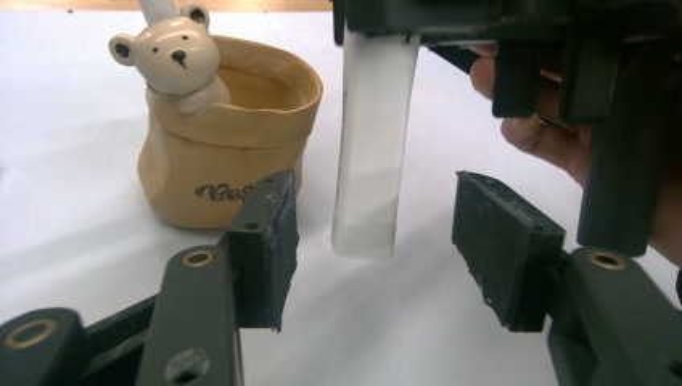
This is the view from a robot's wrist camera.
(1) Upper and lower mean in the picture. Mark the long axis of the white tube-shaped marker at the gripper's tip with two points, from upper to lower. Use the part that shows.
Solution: (384, 32) and (361, 257)
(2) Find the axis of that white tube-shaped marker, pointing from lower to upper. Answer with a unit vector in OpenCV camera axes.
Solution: [0.09, -0.98, -0.16]
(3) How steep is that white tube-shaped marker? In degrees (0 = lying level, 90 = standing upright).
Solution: 54 degrees
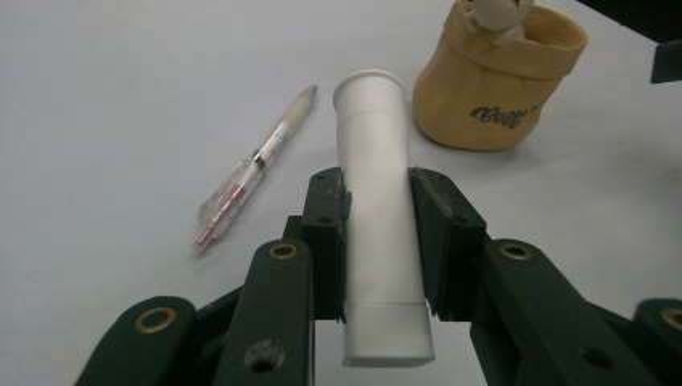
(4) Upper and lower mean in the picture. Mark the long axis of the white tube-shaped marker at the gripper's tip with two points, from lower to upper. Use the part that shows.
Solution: (387, 366) and (374, 70)
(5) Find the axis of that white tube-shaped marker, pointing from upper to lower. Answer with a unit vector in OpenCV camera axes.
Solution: [-0.02, 0.88, -0.48]
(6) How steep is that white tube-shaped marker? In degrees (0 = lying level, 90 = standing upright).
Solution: 13 degrees
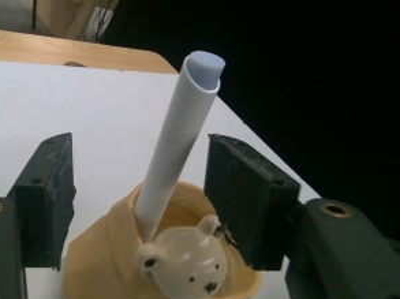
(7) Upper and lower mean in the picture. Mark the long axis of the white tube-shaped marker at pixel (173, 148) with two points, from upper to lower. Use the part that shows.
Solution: (210, 53) and (137, 238)
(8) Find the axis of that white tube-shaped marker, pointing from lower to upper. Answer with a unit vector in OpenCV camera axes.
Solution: [0.34, -0.75, -0.56]
